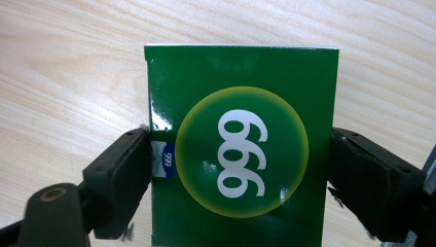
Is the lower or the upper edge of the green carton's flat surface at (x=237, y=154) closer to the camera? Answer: upper
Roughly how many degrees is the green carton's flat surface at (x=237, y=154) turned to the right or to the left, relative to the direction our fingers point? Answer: 2 deg left
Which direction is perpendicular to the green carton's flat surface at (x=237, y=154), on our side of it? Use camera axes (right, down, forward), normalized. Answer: [-0.02, 0.16, -0.99]
